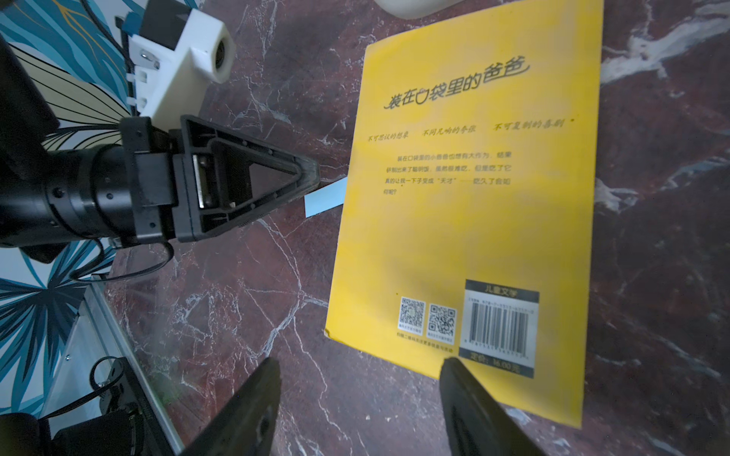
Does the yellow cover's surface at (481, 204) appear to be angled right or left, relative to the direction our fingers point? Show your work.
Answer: Normal (right, down, forward): [-0.44, -0.15, -0.88]
Fingers: [-0.01, -0.46, 0.89]
Result: Left
